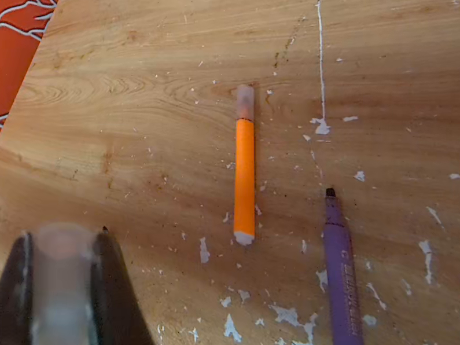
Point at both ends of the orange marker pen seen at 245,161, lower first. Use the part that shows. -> 245,245 and 245,85
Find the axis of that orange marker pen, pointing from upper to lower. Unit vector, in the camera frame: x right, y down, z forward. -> (-0.08, 0.94, -0.35)
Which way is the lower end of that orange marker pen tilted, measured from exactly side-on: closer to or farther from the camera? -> Closer to the camera
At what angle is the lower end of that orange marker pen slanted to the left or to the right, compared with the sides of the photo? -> 0 degrees
